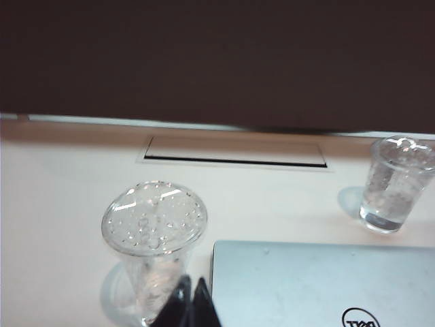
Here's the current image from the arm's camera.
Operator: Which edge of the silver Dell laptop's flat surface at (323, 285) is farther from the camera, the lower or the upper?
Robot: Upper.
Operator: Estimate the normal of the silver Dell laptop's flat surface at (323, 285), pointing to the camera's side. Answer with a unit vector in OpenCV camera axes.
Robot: [0.03, -0.84, -0.55]
